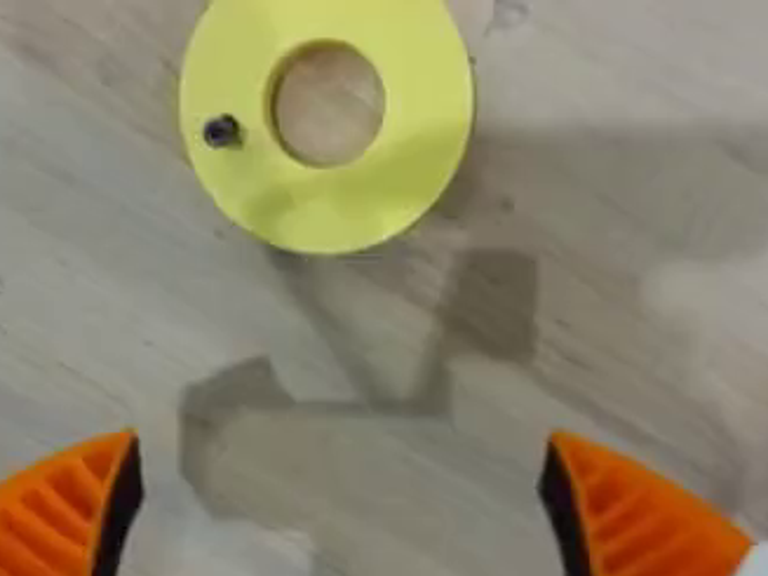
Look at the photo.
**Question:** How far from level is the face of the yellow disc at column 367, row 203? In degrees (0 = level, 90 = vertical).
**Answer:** 1 degree.

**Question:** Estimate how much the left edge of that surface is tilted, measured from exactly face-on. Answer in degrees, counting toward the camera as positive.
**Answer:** -4

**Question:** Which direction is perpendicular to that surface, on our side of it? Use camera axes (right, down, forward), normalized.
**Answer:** x=-0.04, y=0.11, z=-0.99

